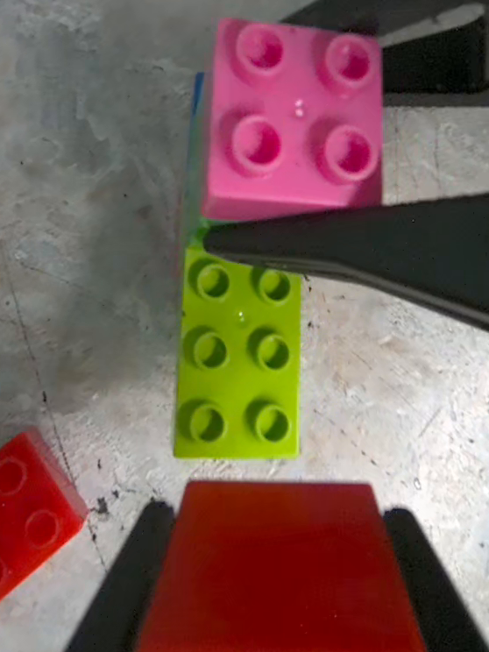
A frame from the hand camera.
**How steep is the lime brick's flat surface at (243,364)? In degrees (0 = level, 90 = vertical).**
10°

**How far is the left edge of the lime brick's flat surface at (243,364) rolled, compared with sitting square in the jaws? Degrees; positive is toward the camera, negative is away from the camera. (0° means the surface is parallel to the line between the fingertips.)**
5

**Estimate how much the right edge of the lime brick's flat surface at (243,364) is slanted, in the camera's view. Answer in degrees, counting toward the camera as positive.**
-2

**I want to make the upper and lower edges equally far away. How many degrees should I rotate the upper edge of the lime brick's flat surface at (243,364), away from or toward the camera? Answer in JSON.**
{"turn": "away", "degrees": 8}

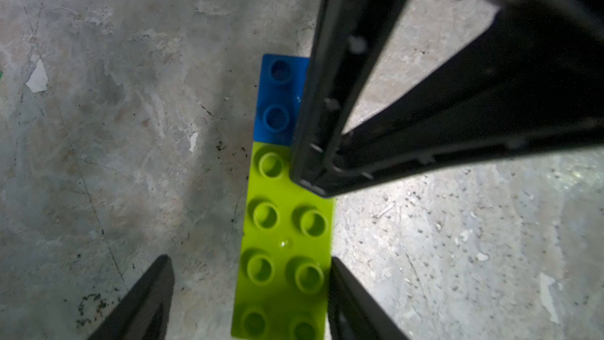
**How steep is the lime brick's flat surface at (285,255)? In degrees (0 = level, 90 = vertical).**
2°

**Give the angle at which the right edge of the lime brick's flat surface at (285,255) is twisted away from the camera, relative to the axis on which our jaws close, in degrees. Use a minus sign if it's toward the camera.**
-4

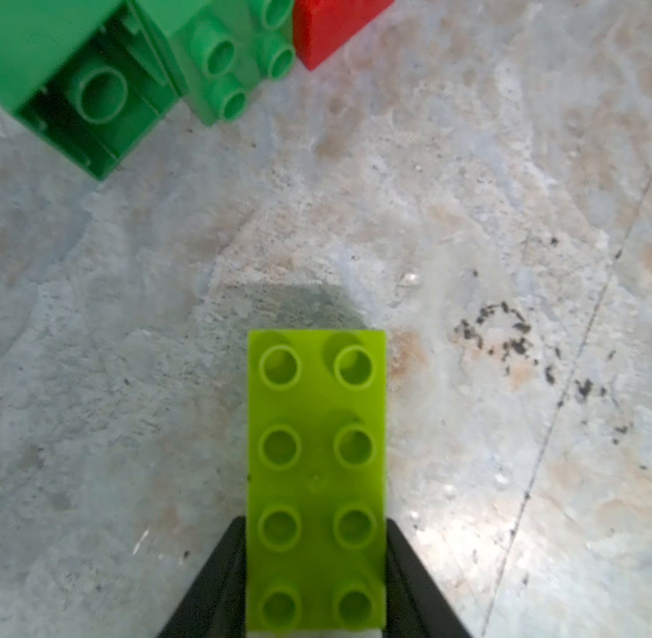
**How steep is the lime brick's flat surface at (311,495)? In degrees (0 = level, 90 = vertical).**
0°

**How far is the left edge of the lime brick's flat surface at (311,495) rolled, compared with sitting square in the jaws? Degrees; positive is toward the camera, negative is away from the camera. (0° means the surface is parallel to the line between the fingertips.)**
1

